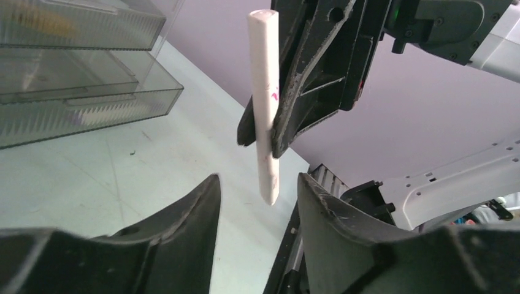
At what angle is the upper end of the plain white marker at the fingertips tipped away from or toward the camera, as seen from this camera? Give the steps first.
Ends: upper <264, 9>; lower <266, 204>
Axis, lower to upper (right, down, forward): x=-0.02, y=-0.79, z=-0.62
Result: 35 deg toward

